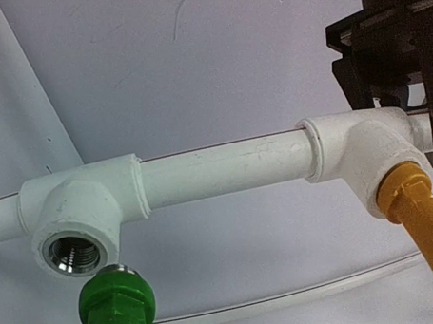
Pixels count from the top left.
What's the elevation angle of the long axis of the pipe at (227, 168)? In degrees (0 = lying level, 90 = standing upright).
87°
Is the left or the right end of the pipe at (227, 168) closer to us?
the left end
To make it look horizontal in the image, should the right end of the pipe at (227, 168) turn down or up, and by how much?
turn it 13° down
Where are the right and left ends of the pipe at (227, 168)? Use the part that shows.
(311, 149) and (144, 188)
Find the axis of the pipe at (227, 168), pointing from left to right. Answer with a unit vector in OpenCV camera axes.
(0.96, -0.23, 0.13)
